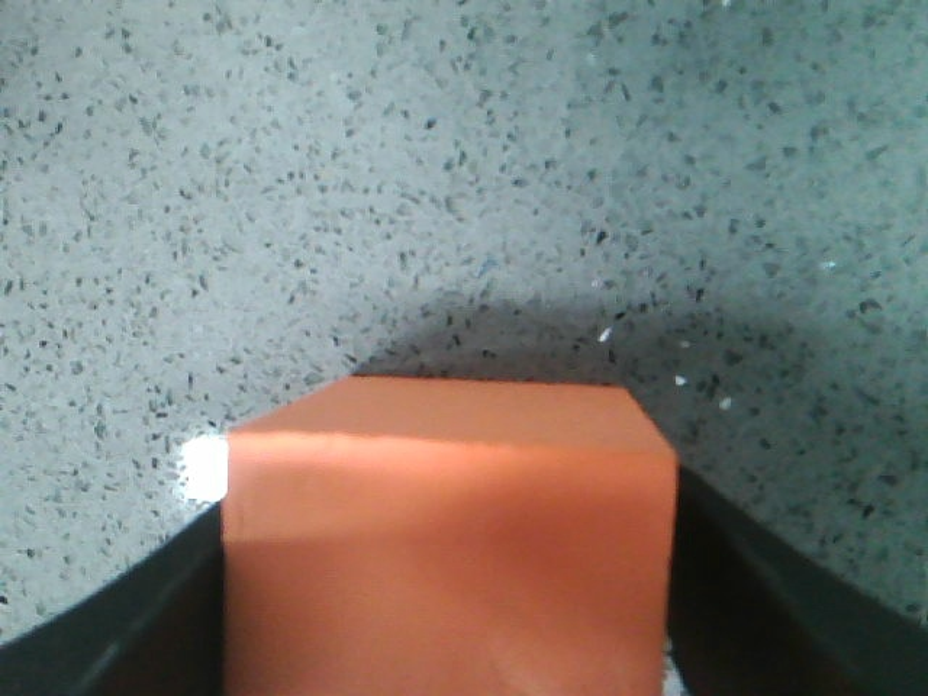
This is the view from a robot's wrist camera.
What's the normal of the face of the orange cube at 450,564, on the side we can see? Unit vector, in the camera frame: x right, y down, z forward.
[-0.07, 0.04, -1.00]
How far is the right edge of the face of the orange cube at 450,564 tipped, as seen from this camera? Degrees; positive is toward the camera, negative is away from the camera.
6
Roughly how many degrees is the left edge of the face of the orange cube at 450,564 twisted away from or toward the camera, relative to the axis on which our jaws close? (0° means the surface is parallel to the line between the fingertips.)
Away from the camera by 4 degrees.
